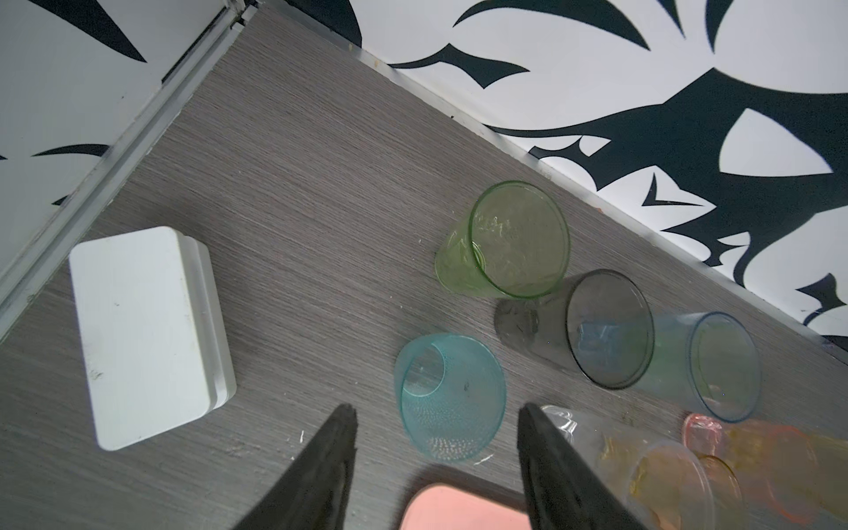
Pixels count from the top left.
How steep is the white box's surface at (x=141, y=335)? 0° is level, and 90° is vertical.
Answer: 0°.
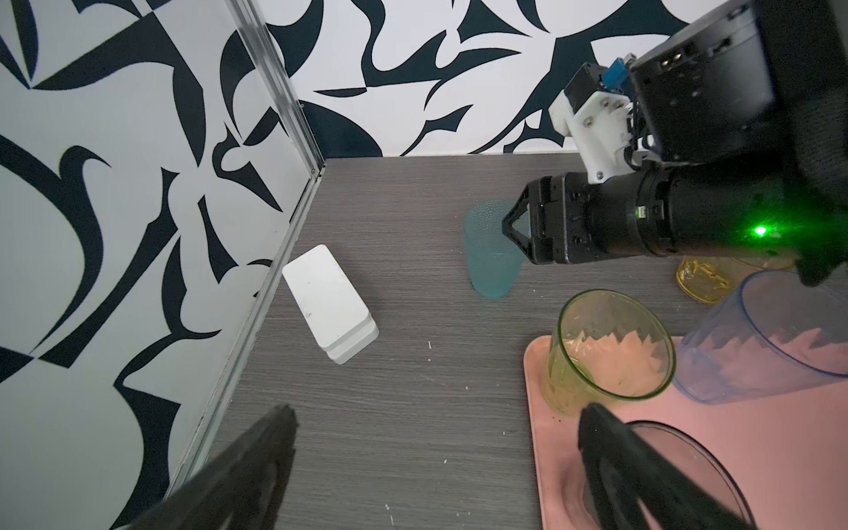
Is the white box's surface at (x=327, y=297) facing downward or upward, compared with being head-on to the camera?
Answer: Up.
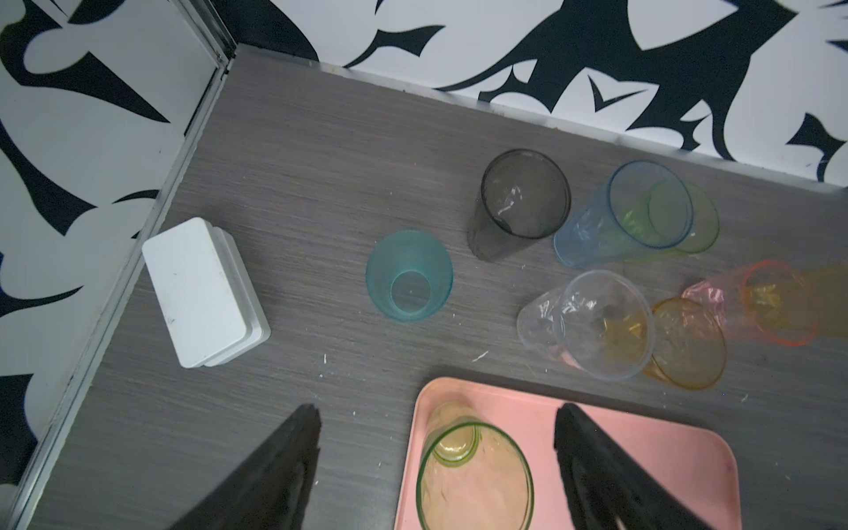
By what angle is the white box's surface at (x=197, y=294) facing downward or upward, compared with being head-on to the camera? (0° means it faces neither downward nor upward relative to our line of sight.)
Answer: 10° up.
